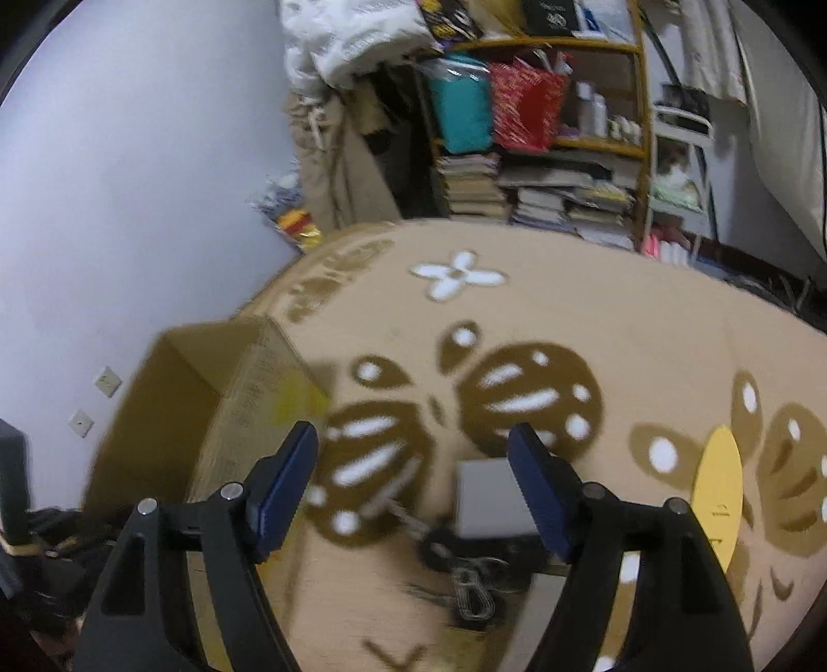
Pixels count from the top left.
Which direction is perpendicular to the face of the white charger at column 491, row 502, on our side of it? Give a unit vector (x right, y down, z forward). [-0.27, -0.81, -0.51]
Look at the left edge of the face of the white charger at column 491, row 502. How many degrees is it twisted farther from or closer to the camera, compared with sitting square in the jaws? Farther by 16 degrees
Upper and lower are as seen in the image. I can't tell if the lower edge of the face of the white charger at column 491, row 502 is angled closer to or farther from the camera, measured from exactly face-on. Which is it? Closer
